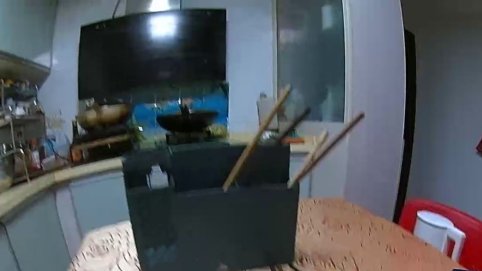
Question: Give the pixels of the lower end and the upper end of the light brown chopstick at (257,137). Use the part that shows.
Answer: (224,190) and (291,86)

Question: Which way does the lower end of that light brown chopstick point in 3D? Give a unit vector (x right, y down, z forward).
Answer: x=-0.51, y=0.84, z=-0.18

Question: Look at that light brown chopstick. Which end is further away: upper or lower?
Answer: Upper

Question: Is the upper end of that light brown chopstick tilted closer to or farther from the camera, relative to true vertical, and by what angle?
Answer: 16 deg farther

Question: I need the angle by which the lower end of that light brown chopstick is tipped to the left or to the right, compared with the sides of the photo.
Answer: 33 deg left

